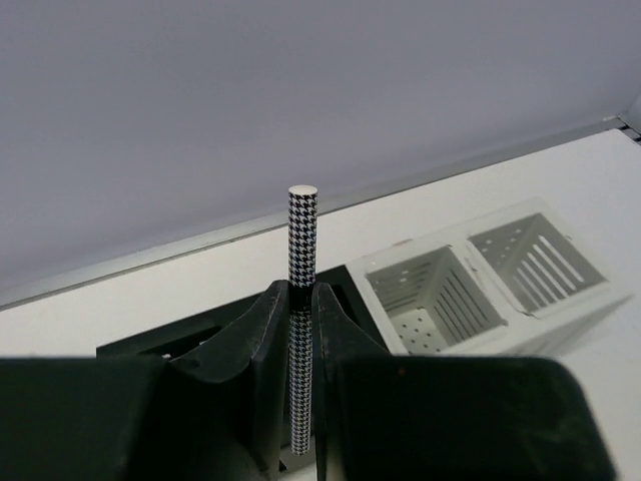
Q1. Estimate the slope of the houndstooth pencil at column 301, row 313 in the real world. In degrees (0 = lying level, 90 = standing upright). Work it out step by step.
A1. Ends: upper column 303, row 185; lower column 299, row 454
Axis, lower to upper (right, down, forward): (0.03, -0.91, -0.42)
Up: (-0.02, -0.61, -0.79)
Result: 62°

